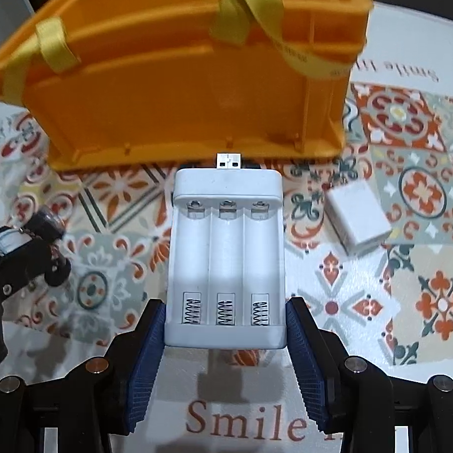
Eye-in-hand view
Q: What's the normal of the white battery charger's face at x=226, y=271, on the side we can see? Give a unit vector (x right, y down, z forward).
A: (-0.02, -0.38, -0.93)
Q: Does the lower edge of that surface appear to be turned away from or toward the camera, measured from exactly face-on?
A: toward
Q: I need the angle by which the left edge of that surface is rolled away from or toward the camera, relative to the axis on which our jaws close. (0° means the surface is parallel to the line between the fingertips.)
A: 2° away
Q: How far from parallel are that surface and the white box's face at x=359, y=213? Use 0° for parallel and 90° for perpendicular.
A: 8°
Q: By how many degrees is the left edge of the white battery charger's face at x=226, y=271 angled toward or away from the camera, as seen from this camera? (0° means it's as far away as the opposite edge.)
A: 1° away
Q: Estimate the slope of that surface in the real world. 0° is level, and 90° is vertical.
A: 7°
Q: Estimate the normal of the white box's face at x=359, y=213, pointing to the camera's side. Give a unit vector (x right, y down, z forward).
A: (-0.15, -0.43, -0.89)
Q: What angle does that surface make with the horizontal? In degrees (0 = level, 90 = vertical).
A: 2°
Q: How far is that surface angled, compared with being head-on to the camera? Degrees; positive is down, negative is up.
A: -29
